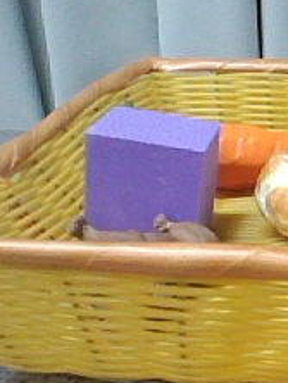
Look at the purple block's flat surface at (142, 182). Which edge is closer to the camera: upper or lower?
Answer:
Upper.
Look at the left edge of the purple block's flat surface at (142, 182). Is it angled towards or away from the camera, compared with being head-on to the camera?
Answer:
Away.
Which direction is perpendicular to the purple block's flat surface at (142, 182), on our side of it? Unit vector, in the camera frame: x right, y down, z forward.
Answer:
[-0.26, 0.28, -0.92]
